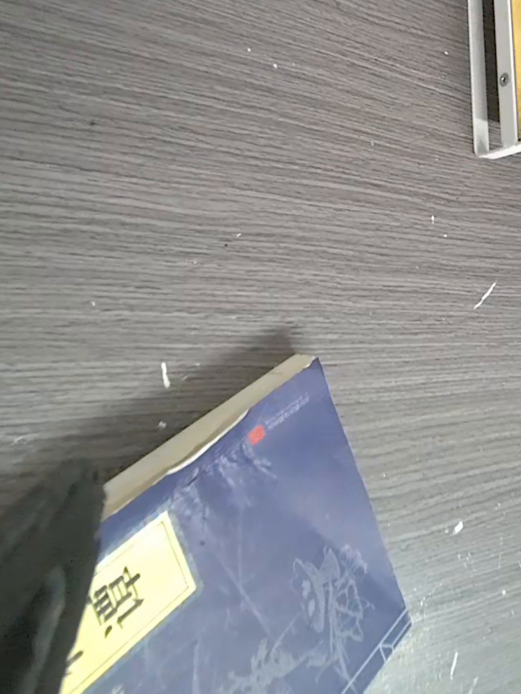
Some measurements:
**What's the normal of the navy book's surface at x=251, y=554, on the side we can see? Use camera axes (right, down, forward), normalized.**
x=0.48, y=0.10, z=-0.87

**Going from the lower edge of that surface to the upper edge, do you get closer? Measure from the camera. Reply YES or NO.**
YES

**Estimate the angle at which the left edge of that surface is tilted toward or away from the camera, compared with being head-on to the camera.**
31° toward

